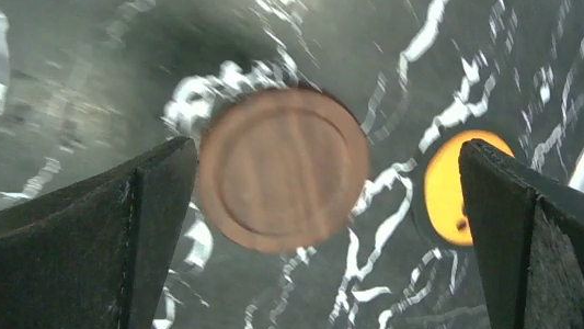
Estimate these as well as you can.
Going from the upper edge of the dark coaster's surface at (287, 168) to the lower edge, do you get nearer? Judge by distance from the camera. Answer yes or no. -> No
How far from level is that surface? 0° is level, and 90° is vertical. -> 3°
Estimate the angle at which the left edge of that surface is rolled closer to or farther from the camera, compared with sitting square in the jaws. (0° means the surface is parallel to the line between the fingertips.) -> 21° closer to the camera
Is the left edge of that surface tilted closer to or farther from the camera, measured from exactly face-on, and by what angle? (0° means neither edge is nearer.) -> 16° closer to the camera
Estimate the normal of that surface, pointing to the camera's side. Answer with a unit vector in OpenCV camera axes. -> (0.27, 0.36, -0.89)
